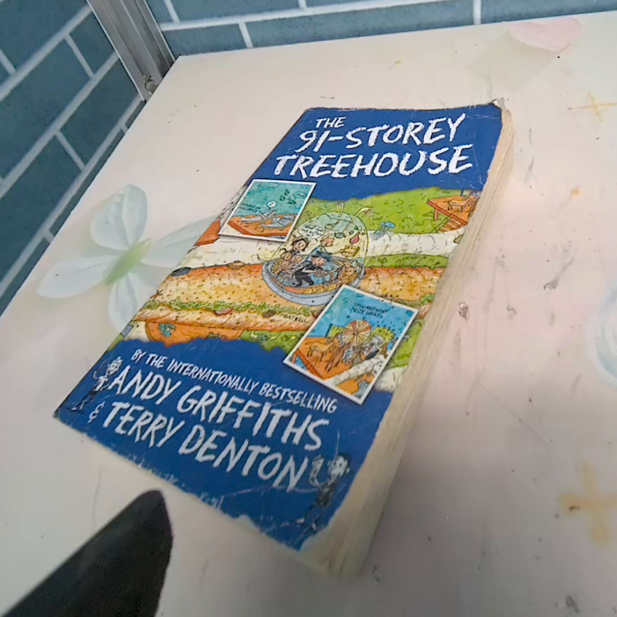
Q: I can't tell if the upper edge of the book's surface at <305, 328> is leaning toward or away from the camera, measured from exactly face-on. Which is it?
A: away from the camera
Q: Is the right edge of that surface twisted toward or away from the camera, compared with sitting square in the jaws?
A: toward the camera
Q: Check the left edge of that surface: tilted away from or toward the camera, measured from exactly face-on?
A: away from the camera
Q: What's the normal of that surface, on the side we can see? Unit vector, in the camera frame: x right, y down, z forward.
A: (-0.37, -0.57, -0.73)
